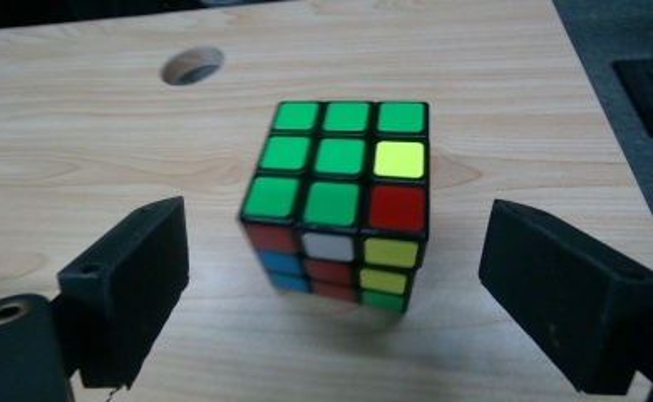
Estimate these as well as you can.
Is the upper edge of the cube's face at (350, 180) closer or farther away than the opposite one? Farther away
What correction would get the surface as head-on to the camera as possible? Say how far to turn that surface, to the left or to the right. Turn it to the right by 4°
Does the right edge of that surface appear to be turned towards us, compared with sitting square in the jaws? Yes
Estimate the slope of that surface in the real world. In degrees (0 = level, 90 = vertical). 0°
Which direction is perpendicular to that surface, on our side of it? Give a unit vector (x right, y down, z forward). [-0.11, -0.58, -0.81]
